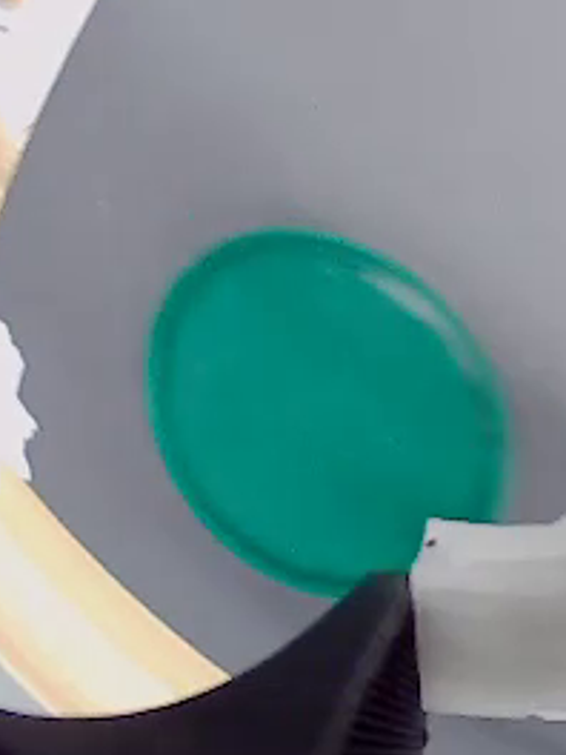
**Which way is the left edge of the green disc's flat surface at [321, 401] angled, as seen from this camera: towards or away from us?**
Away.

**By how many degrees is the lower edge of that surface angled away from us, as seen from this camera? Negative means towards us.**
14

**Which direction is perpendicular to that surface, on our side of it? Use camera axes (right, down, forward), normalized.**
[-0.40, 0.19, -0.90]

